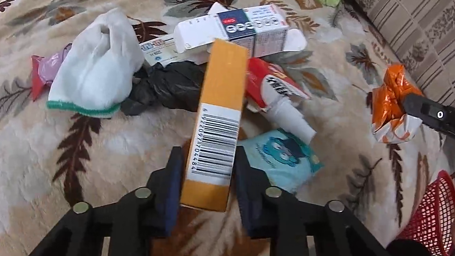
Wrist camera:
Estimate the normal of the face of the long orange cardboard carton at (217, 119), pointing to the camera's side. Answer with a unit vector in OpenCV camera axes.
x=0.21, y=-0.28, z=-0.94
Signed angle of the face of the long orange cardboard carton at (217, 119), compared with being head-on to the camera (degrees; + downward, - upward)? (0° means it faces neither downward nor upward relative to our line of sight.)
-19
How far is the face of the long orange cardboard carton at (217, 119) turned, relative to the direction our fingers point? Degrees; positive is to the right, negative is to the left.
8
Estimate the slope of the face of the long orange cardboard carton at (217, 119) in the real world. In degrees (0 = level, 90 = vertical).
16°
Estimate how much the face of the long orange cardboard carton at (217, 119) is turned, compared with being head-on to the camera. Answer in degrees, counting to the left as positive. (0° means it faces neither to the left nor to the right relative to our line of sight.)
-10
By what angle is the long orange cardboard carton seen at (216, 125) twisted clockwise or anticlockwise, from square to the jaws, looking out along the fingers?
15° clockwise
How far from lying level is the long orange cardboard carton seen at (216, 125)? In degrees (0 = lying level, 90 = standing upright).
15°
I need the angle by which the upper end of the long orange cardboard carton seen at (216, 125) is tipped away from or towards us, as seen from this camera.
21° away
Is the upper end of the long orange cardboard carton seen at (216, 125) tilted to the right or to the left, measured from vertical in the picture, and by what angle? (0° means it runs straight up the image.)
11° right
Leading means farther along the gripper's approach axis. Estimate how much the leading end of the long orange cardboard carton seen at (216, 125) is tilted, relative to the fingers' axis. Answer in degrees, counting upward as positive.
50
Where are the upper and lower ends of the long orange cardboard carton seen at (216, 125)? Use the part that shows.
(232, 40) and (199, 209)
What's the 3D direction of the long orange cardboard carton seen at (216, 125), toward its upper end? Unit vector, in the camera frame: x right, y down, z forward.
x=0.16, y=-0.94, z=0.31
